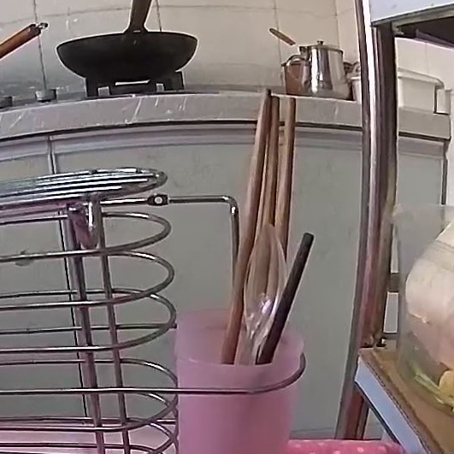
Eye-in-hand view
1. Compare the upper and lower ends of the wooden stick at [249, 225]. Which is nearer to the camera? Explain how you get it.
Ends: upper [267, 88]; lower [224, 364]
Axis, lower to upper (right, down, forward): x=0.17, y=-0.98, z=0.14
Result: the lower end
